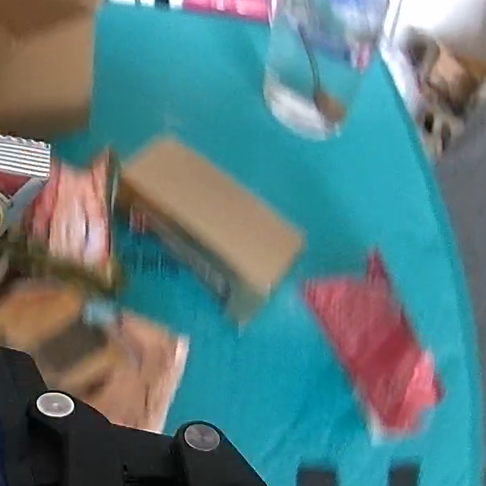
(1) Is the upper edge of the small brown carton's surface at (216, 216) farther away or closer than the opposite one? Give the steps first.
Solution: Normal (right, down, forward): (0.31, -0.59, -0.75)
Result: Farther away
